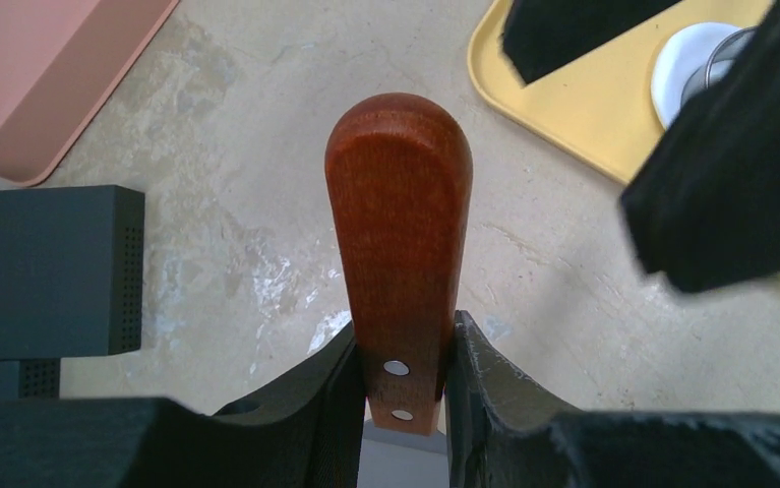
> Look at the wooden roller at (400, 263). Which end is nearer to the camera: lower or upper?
The upper end
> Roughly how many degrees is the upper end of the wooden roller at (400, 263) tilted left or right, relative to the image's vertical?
1° left
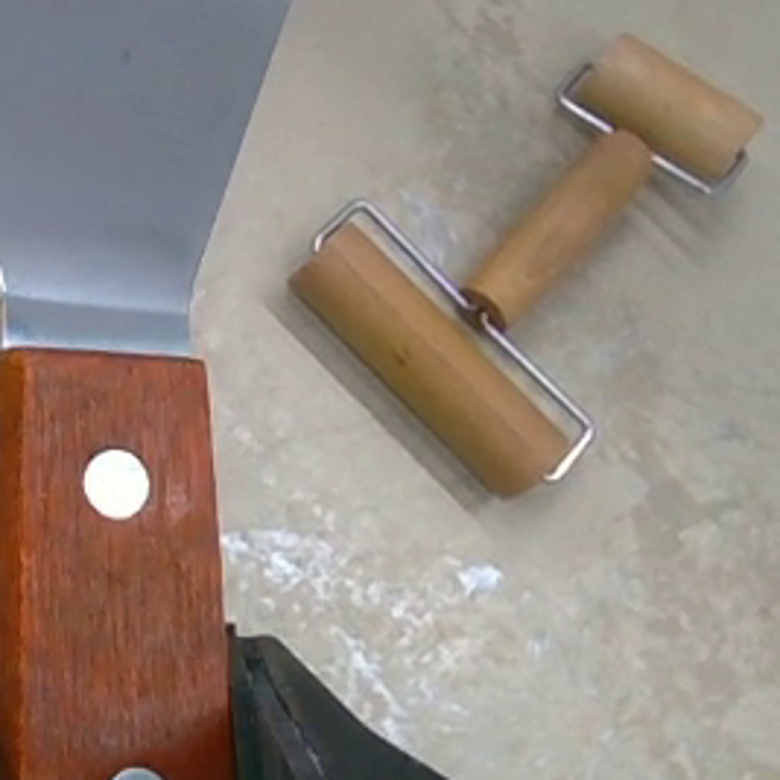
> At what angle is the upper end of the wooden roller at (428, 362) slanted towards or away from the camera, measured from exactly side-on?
6° towards the camera
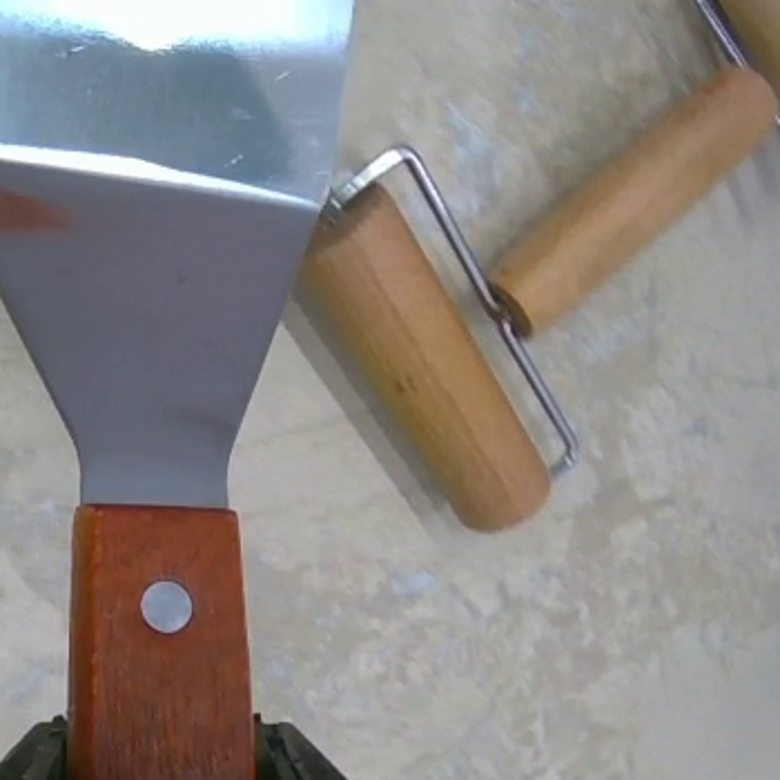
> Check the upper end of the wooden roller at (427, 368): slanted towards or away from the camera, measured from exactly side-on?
Towards the camera
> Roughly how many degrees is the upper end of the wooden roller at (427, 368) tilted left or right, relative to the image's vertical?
31° left
